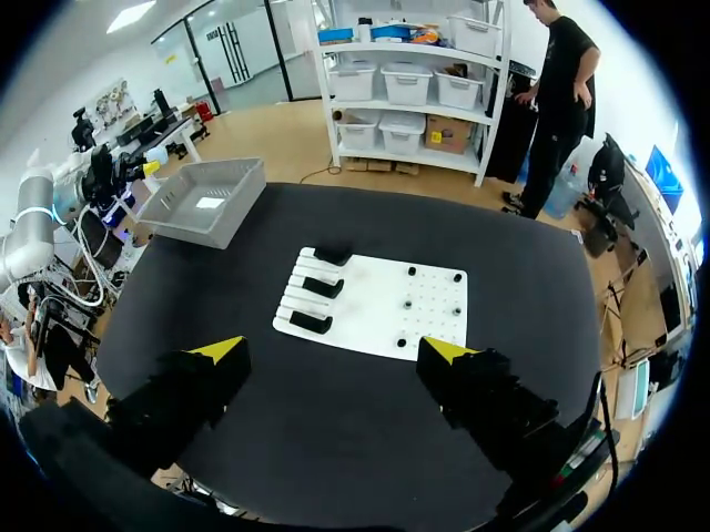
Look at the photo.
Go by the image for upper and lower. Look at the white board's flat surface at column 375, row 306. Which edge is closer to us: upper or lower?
The lower edge
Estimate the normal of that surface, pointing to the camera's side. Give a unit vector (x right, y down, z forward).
x=-0.08, y=-0.51, z=-0.86
